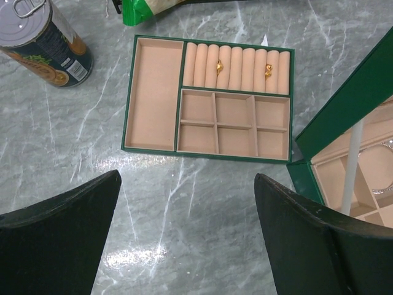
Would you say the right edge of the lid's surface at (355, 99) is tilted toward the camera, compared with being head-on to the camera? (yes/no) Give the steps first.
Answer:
Normal (right, down, forward): (-0.97, 0.23, -0.05)
Result: yes
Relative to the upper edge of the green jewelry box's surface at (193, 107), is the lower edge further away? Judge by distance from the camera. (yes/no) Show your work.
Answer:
Normal (right, down, forward): (0.01, -0.11, -0.99)
Result: no
